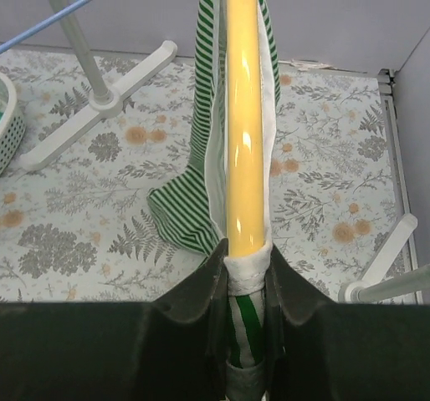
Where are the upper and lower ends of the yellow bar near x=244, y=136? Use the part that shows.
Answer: x=241, y=0 and x=247, y=255
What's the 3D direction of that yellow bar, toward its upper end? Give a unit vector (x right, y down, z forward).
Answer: x=-0.01, y=-0.99, z=0.13
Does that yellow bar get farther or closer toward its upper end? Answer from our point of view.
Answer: farther
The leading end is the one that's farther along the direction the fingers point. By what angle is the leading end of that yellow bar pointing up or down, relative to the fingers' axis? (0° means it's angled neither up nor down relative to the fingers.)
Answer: 33 degrees up
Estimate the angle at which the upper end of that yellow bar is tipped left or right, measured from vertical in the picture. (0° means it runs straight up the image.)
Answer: 1 degree left
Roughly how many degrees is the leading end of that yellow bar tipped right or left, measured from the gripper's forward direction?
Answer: 2 degrees left
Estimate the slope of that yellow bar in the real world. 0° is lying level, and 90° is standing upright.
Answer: 12 degrees
